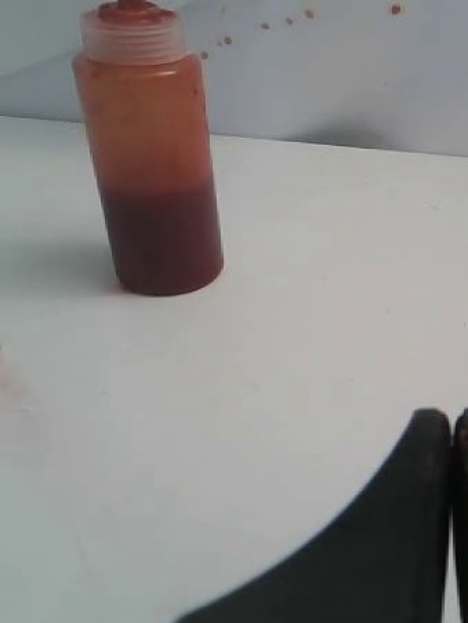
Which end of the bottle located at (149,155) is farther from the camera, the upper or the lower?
The lower end.
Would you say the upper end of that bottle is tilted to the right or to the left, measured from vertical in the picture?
To the left.
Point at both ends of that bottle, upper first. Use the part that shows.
(127,0) and (170,295)
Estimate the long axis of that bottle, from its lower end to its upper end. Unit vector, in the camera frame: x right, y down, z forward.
[-0.07, -0.83, -0.55]
